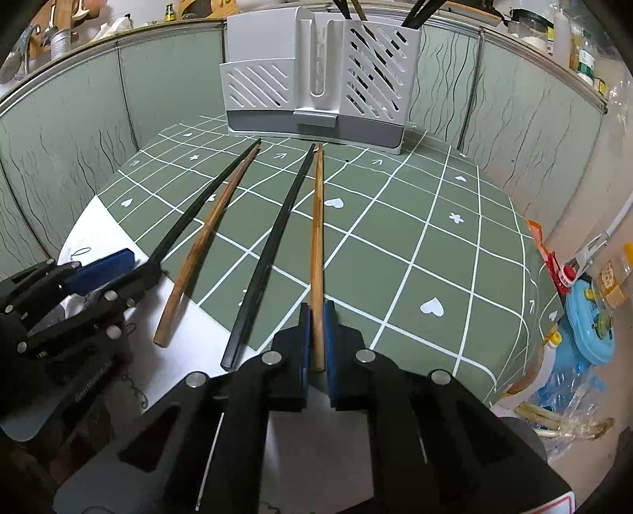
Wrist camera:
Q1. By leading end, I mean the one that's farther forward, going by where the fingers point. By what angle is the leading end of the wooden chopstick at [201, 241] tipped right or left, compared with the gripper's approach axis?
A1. Right by 5°

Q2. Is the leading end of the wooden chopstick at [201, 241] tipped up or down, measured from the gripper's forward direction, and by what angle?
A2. Up by 33°

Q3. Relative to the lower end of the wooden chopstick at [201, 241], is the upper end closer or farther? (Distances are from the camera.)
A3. Farther

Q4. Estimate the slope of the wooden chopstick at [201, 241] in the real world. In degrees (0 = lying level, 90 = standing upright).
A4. 0°

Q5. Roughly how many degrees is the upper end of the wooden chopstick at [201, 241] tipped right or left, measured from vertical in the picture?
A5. Right by 27°

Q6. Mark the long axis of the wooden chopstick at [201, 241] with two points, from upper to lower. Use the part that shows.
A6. [258, 144] and [157, 345]

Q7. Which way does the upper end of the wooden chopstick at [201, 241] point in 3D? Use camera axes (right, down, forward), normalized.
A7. (0.07, -0.75, 0.65)

